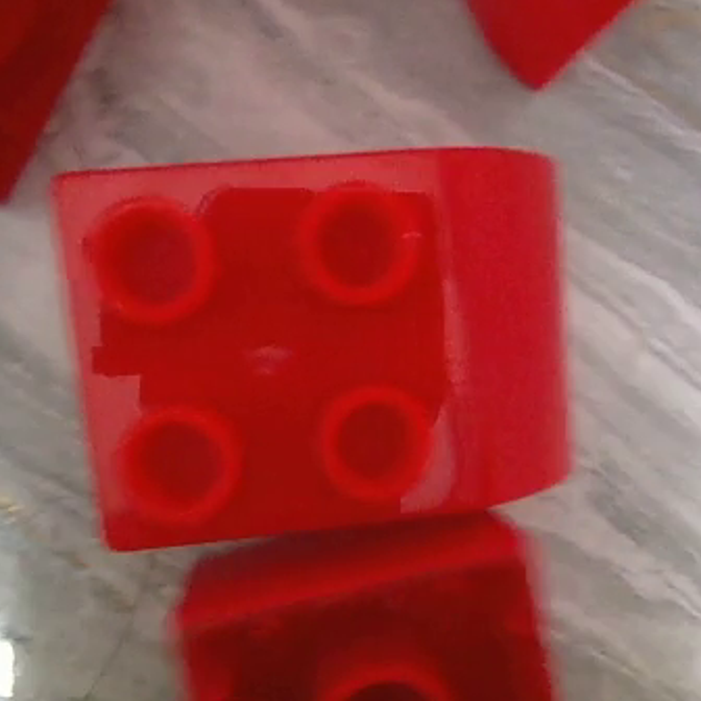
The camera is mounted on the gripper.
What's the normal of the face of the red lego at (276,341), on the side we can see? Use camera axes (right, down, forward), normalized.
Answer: x=0.08, y=0.05, z=-1.00
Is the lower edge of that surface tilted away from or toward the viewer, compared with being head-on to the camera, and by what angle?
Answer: 2° away
